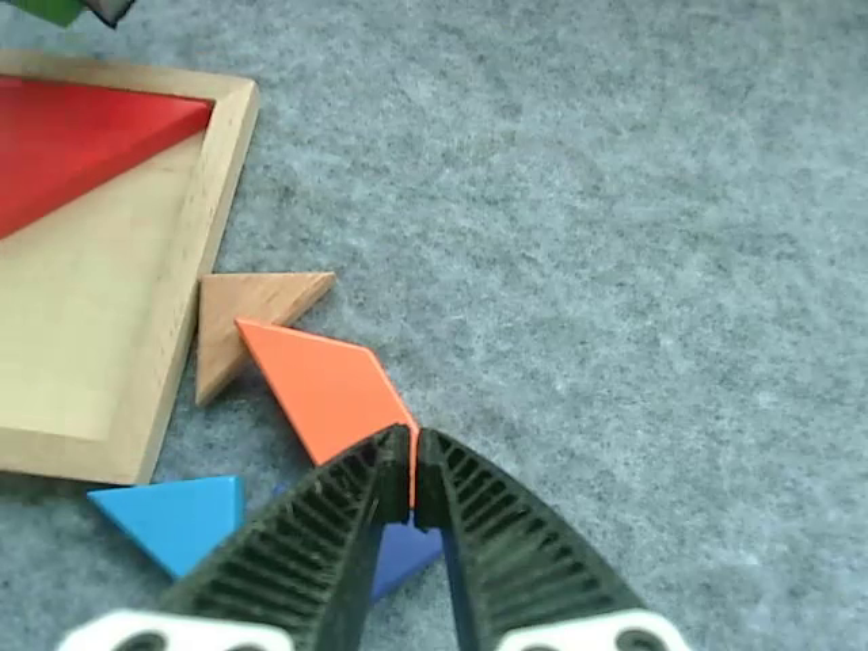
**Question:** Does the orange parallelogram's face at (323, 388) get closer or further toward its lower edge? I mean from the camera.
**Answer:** Closer

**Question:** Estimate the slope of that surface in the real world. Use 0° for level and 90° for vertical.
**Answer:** 5 degrees

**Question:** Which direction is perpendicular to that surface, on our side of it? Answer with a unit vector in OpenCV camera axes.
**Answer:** [0.11, -0.33, -0.94]

